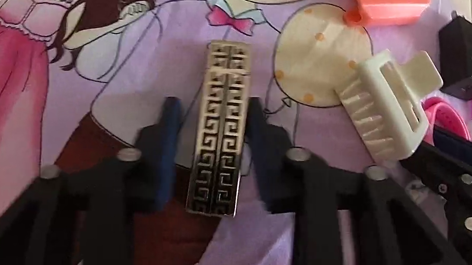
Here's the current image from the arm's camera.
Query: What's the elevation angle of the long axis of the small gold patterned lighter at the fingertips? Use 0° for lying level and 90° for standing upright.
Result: 1°
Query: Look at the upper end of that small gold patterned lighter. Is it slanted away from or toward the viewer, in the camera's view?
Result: away from the viewer
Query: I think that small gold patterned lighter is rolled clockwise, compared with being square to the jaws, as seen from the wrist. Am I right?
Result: yes
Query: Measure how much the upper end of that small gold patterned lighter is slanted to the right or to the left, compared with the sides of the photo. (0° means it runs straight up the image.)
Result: to the right by 6°
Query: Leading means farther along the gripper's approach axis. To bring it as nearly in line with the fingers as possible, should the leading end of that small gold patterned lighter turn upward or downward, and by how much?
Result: turn it downward by 47°
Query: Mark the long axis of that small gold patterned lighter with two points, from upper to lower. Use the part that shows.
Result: (229, 41) and (211, 215)
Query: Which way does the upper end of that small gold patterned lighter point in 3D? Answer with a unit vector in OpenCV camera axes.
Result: x=0.08, y=-0.99, z=0.14
